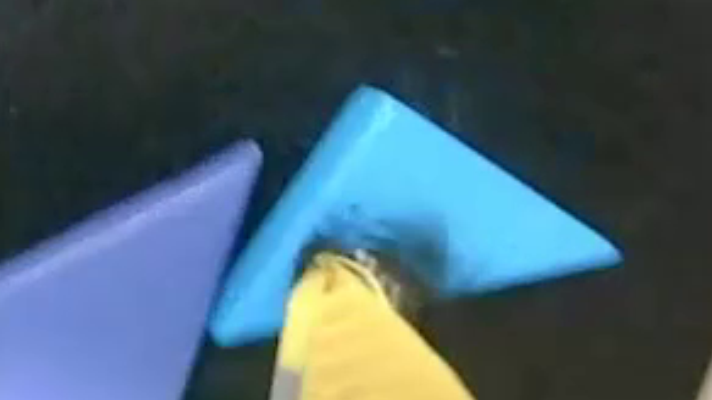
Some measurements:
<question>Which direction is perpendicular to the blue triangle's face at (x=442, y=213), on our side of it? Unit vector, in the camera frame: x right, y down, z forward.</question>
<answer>[0.27, 0.30, -0.91]</answer>
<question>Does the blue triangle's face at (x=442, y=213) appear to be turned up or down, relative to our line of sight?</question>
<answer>Down.</answer>
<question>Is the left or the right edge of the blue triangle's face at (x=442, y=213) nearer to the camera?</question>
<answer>Left.</answer>
